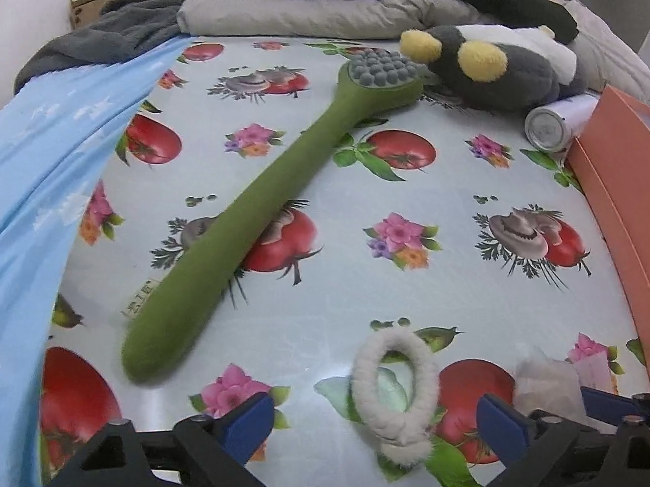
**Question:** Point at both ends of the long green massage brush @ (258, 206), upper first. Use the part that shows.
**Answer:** (409, 51) and (136, 384)

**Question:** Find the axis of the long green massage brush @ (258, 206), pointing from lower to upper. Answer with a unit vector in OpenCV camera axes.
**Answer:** (0.42, -0.69, 0.59)

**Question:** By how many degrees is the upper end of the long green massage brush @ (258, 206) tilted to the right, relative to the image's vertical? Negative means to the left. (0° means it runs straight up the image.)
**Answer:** 39

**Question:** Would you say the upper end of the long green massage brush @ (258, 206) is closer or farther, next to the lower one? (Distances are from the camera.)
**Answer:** farther

